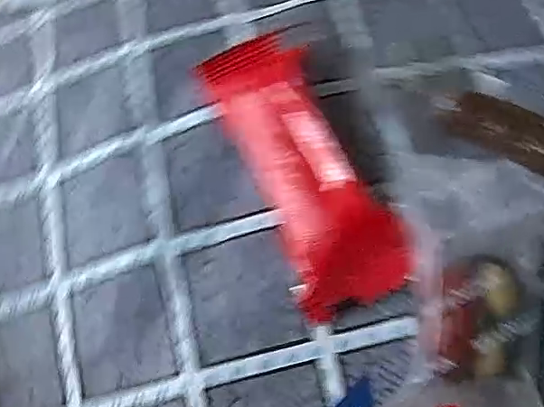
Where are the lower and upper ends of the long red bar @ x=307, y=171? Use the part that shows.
x=374, y=302 and x=236, y=44
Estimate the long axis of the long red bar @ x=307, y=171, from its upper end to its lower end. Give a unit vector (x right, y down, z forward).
x=0.42, y=0.84, z=-0.34
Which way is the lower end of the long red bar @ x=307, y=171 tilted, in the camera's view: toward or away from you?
toward
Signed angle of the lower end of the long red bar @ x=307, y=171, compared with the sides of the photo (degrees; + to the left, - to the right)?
-28
